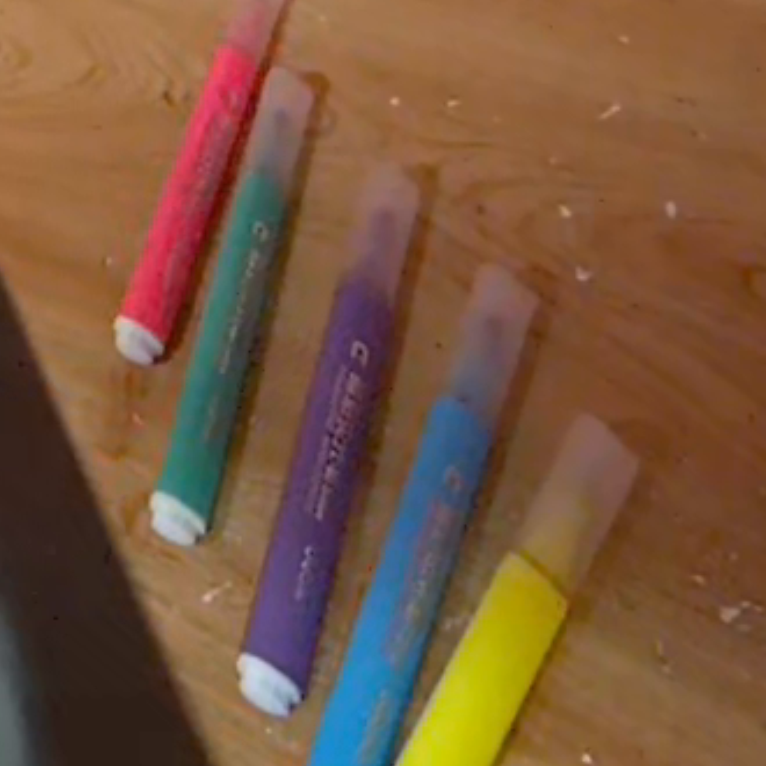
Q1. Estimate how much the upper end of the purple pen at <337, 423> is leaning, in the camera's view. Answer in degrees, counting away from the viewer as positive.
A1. 22

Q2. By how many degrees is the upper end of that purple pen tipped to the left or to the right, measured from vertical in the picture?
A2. Right by 14°

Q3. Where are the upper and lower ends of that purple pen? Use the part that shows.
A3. <401, 166> and <264, 710>

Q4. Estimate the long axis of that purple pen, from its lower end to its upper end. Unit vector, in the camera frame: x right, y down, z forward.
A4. [0.31, -0.87, 0.40]

